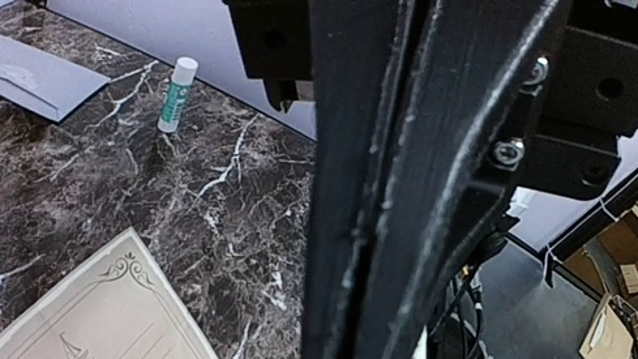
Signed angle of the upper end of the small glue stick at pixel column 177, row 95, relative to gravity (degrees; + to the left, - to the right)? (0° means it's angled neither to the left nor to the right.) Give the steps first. Ends: upper column 189, row 58; lower column 166, row 132
Axis, lower to upper (right, down, forward): [0.42, -0.72, -0.55]
Up: [0.43, -0.70, -0.57]
Result: 0
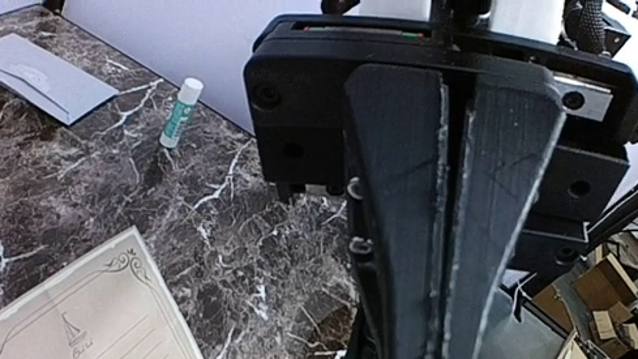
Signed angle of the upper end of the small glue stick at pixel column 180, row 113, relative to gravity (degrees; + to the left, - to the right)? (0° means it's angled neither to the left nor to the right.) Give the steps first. Ends: upper column 196, row 78; lower column 165, row 148
Axis, lower to upper (right, down, forward): [0.51, -0.71, -0.48]
Up: [0.51, -0.71, -0.49]
Result: 0
